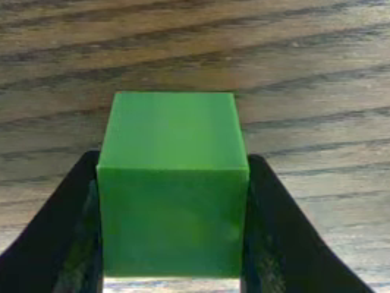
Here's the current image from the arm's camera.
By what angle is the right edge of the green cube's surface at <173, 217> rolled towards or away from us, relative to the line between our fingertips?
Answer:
towards us by 1 deg
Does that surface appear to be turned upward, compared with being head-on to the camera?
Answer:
no
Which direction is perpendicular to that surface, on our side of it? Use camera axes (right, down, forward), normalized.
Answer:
[0.02, 0.46, -0.89]
